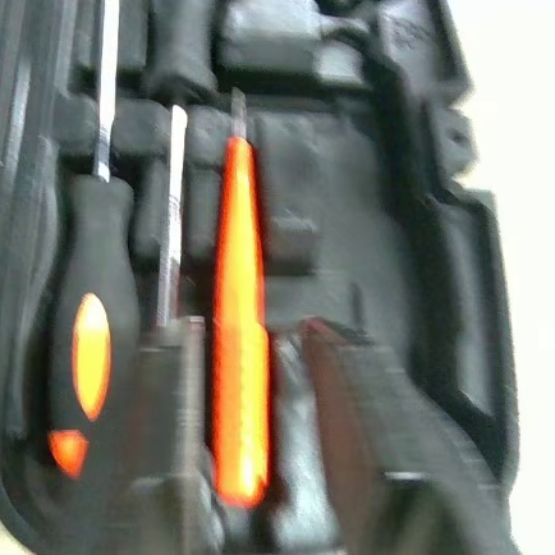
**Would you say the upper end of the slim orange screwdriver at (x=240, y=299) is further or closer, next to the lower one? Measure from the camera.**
further

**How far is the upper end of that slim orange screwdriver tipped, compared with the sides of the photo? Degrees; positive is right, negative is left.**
-1

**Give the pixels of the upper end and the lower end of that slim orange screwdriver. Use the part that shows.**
(x=238, y=90) and (x=243, y=507)

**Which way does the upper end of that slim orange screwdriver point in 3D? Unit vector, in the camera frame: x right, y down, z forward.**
x=-0.04, y=-0.92, z=0.39

